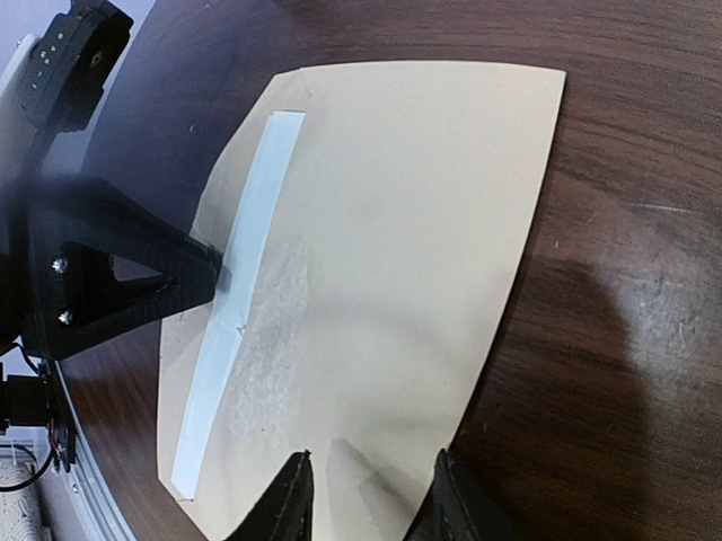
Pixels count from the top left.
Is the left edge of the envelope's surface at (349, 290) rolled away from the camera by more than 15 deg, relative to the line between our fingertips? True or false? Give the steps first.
Normal (right, down, forward): [-0.57, -0.16, -0.81]
Line between the fingertips: [1.00, -0.02, -0.03]
Result: True
